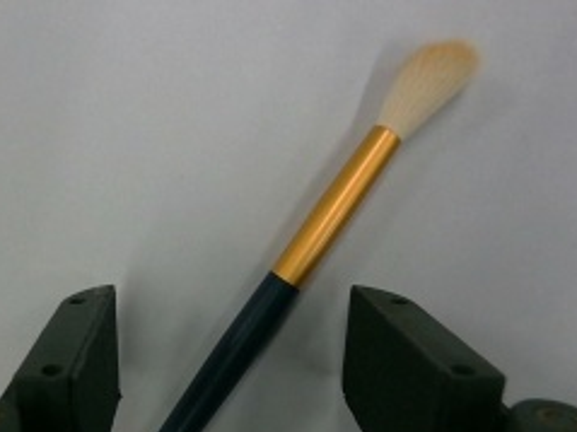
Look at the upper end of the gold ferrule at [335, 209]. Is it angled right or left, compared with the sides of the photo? Right.
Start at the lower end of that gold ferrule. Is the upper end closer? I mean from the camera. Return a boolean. False
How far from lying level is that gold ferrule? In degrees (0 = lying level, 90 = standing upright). 2°.
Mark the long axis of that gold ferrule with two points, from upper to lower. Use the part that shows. [391, 131] and [284, 280]
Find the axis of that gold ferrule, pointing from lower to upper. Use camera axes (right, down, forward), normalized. x=0.57, y=-0.81, z=0.12
